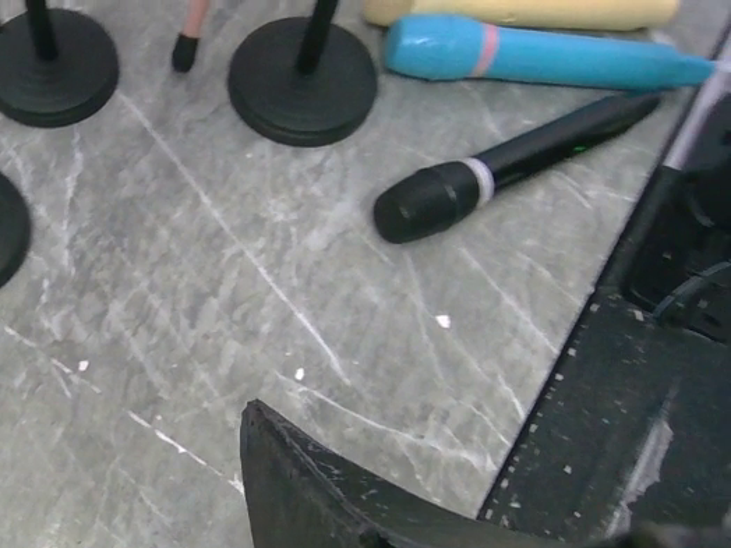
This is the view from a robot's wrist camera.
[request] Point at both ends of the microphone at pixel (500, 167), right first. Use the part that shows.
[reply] (660, 91) and (375, 227)
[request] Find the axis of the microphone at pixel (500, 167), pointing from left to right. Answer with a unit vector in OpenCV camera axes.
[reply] [0.75, -0.38, 0.54]
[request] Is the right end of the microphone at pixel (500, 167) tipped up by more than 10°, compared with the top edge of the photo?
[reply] yes
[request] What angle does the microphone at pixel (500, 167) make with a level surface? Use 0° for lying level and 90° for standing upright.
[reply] 5°
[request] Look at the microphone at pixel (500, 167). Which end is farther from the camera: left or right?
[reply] the right end
